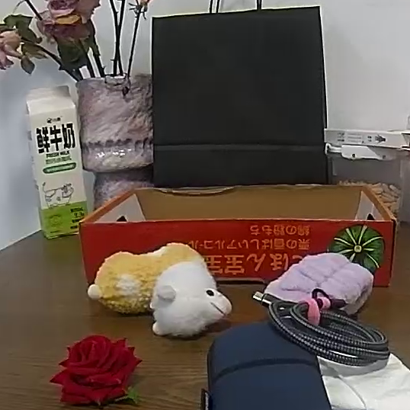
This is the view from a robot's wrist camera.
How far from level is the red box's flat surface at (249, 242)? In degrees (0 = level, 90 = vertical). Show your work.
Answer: Normal (right, down, forward): [-0.13, 0.23, -0.97]
Up: [-0.05, -0.98, -0.20]
Result: 88 deg.
